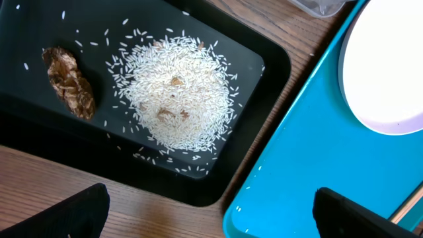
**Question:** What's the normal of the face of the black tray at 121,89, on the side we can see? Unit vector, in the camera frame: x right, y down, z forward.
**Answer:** [0.14, 0.30, -0.94]

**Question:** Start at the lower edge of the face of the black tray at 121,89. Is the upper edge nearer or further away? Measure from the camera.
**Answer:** Nearer

